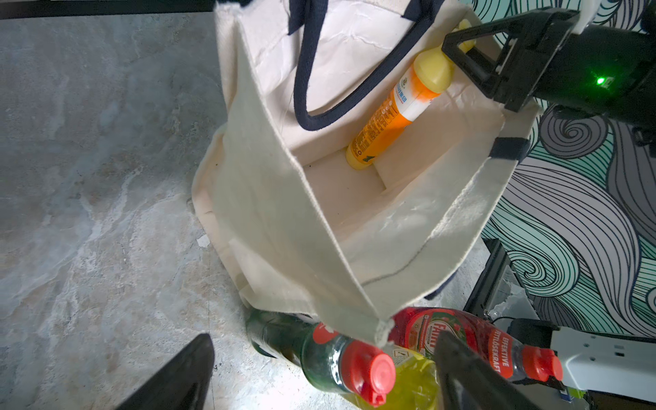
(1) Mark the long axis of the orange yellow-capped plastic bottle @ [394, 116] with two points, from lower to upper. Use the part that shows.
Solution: [351, 165] and [448, 53]
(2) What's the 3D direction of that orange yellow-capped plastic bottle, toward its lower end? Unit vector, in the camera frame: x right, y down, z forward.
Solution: (-0.44, 0.44, 0.78)
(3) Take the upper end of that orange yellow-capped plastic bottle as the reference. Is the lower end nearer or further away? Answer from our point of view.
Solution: Further away.
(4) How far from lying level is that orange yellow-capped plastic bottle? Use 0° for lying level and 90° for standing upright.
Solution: 80°.
